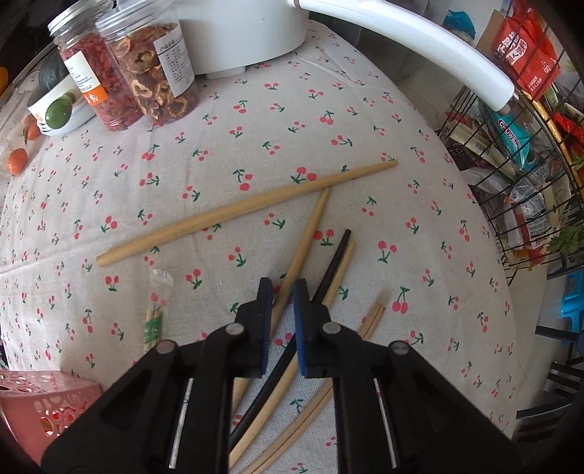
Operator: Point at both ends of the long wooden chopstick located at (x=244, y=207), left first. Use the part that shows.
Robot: (x=96, y=263) and (x=398, y=162)
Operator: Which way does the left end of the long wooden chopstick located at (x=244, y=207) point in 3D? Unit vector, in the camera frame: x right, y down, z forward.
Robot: x=-0.93, y=0.32, z=-0.17
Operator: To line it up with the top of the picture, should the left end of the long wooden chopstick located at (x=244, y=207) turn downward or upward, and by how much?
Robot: Turn it up by 18 degrees.
